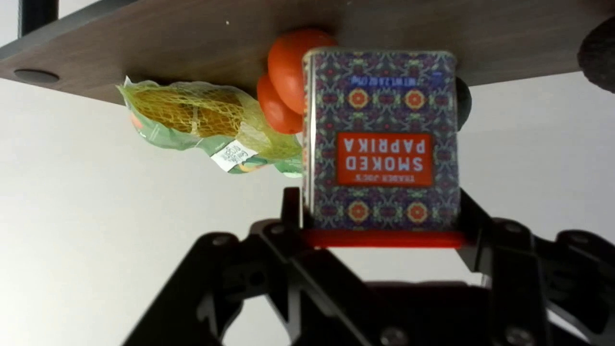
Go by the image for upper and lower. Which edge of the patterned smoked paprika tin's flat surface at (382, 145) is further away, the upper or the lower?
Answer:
the upper edge
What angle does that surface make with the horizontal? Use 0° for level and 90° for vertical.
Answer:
89 degrees
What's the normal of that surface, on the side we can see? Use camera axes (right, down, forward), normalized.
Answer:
x=0.01, y=-0.11, z=-0.99
